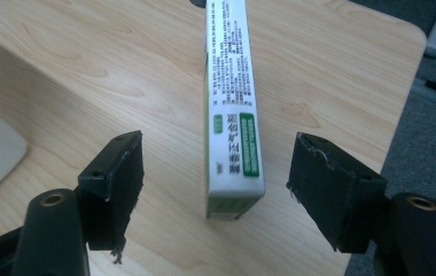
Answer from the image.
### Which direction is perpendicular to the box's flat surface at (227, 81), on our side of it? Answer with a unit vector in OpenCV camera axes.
[0.06, -0.40, -0.92]

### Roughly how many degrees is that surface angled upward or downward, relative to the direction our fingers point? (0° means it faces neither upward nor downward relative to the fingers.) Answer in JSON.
{"direction": "up", "degrees": 41}

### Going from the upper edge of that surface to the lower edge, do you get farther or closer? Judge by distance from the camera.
Closer

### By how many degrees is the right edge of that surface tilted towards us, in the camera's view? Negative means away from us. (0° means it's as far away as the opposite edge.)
-6

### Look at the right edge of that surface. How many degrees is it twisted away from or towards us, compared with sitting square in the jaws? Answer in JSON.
{"direction": "towards", "degrees": 3}

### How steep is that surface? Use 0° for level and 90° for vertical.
2 degrees

